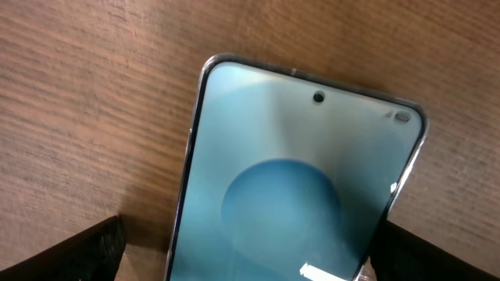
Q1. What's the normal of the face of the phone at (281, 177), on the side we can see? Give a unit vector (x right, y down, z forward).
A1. (-0.07, 0.26, -0.96)

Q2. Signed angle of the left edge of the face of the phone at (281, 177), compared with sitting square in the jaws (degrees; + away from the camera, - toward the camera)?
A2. 4

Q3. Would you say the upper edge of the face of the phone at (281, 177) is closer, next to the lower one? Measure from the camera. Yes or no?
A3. Yes

